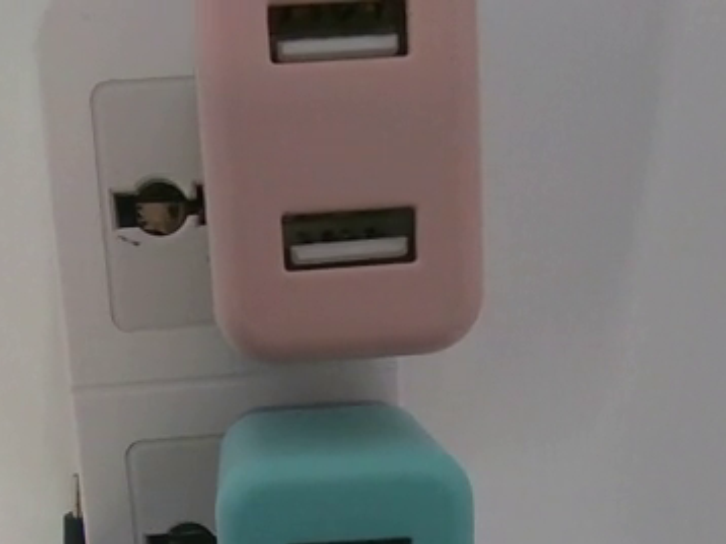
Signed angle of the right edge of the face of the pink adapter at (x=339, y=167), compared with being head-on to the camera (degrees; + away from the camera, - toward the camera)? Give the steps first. Normal (right, down, forward): x=0.14, y=0.01, z=-0.99
Result: 7
